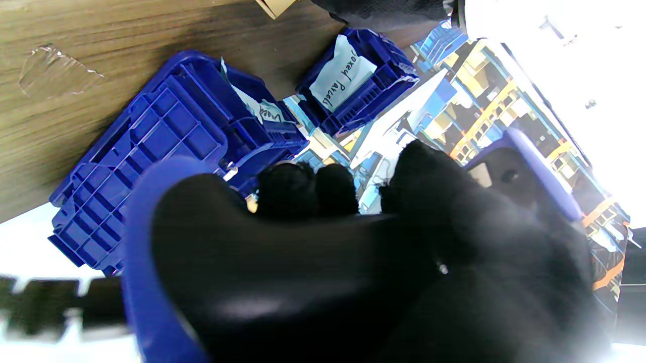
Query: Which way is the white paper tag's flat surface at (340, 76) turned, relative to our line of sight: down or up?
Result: Down.
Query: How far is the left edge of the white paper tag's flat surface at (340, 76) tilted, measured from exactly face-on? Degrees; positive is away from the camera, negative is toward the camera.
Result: 19
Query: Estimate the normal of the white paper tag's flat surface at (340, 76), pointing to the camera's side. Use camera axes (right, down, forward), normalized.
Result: [-0.37, 0.48, -0.80]
